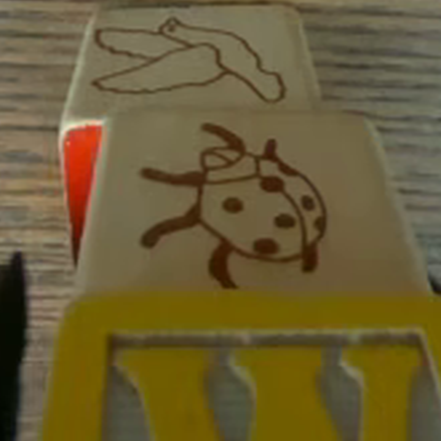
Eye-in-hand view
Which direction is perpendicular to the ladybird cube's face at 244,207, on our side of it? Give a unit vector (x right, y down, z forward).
(0.06, -0.74, -0.67)

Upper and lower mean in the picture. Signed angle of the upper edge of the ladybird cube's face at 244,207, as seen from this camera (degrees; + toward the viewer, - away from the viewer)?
-49

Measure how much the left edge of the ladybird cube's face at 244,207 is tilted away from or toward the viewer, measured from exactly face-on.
6° toward

